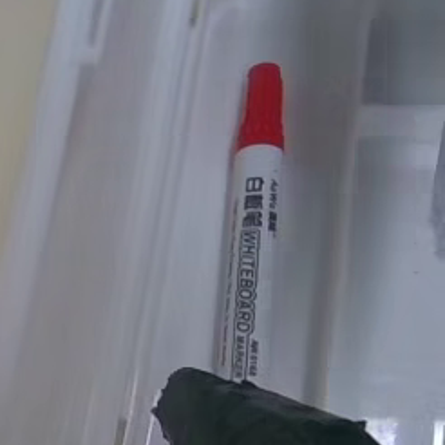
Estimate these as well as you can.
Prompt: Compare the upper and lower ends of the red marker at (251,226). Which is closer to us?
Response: Lower

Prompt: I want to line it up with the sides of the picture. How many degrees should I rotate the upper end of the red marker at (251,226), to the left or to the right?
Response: Turn it 4° left

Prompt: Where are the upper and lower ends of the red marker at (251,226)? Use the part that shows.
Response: (263,63) and (240,379)

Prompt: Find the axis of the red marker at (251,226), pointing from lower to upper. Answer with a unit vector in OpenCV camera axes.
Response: (0.04, -0.93, 0.36)

